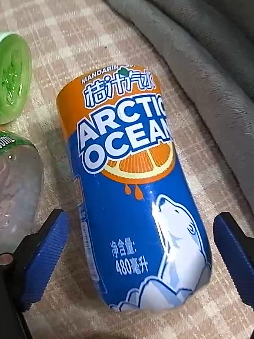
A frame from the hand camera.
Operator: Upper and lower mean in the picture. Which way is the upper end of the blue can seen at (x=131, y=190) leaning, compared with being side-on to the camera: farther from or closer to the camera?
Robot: Farther.
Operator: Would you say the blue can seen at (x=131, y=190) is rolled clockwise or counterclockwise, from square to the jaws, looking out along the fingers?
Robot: CCW.
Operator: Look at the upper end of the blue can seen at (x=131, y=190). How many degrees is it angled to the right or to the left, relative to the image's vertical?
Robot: Left by 14°.
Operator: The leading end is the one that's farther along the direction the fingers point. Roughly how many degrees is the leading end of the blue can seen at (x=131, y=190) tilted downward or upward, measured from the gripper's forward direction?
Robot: Up by 59°.
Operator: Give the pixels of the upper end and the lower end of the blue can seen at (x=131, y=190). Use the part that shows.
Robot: (x=103, y=67) and (x=162, y=311)
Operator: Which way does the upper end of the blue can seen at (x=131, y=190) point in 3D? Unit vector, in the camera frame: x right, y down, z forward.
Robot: [-0.22, -0.95, 0.21]
